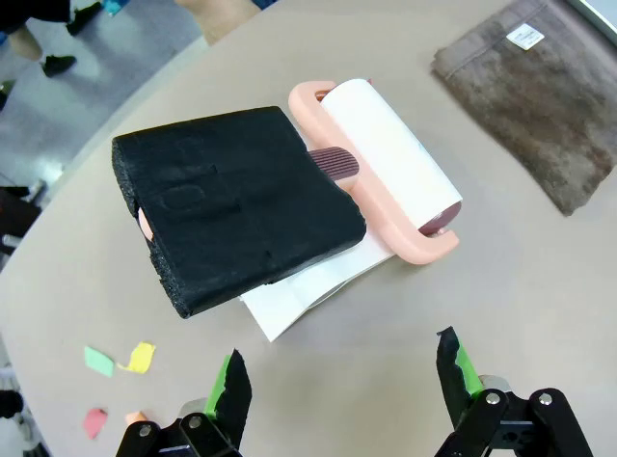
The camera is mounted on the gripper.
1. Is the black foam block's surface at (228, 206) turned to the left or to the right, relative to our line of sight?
right
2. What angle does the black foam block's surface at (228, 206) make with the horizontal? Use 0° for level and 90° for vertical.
40 deg
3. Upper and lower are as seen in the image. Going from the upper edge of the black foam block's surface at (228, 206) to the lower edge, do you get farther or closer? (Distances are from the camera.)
closer
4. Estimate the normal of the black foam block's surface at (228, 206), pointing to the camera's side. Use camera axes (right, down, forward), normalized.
x=0.40, y=-0.49, z=-0.78
